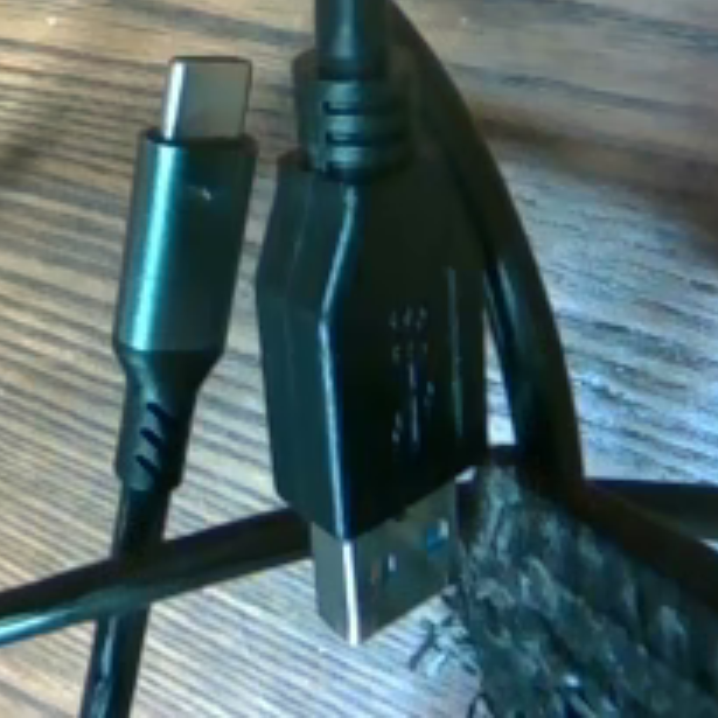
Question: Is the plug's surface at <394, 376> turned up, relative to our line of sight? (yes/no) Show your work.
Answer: Normal (right, down, forward): x=0.64, y=0.35, z=-0.68
Result: No

